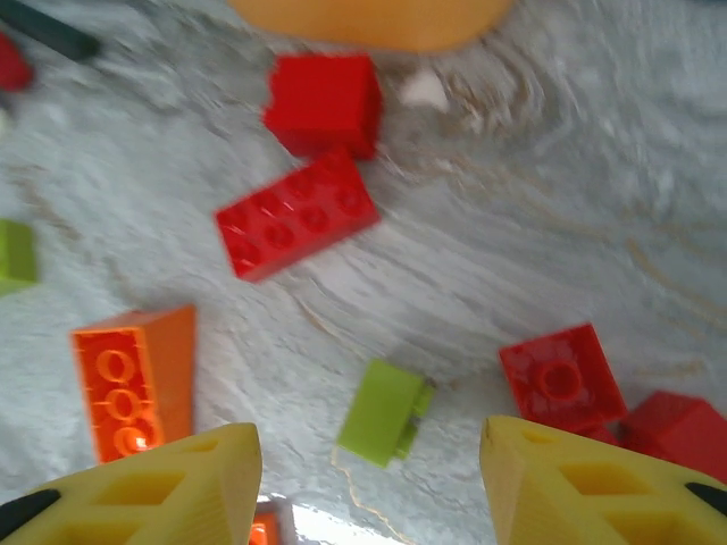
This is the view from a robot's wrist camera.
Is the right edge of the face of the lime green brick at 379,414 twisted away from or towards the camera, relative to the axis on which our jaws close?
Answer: towards
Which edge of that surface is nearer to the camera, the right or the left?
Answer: right
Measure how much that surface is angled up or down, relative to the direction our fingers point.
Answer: up by 36°
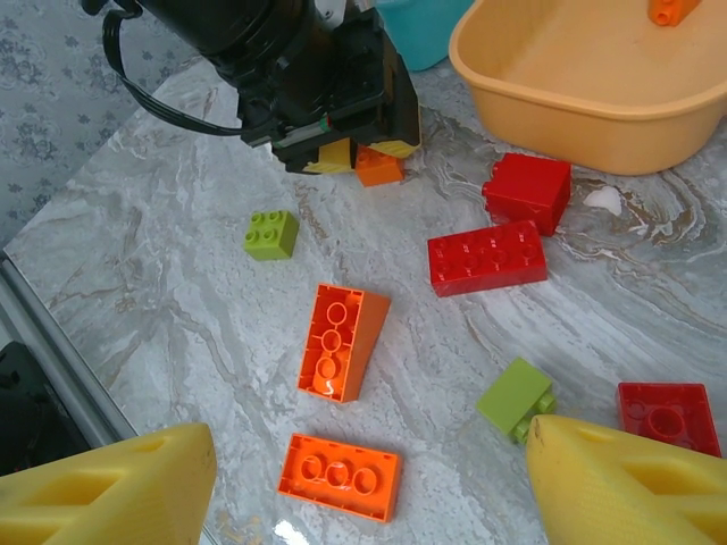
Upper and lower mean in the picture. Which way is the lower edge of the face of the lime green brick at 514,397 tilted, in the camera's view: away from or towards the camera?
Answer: towards
